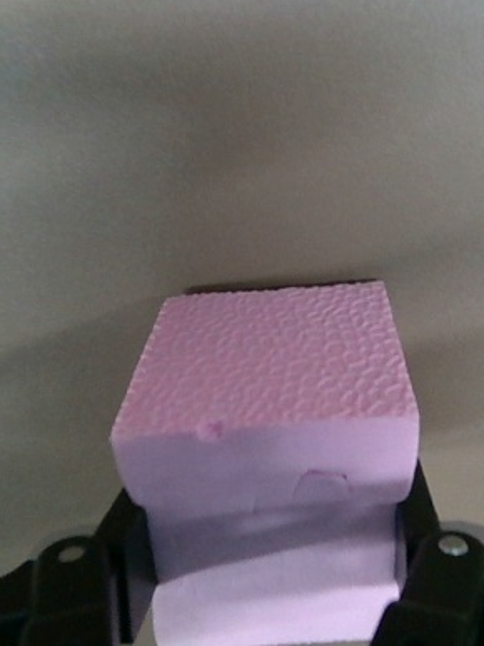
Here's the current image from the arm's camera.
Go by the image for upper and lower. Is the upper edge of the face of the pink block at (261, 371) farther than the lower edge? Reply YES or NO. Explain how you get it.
Normal (right, down, forward): [-0.09, -0.87, -0.48]
Result: YES

